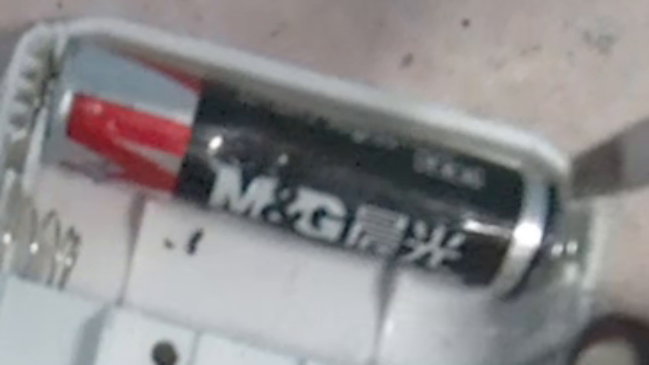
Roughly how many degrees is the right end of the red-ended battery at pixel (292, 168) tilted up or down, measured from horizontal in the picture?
18° down
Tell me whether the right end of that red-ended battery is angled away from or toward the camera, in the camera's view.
Away from the camera
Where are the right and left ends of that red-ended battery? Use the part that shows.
(545, 249) and (52, 92)
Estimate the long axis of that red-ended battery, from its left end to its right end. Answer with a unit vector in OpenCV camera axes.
[0.94, 0.30, 0.17]
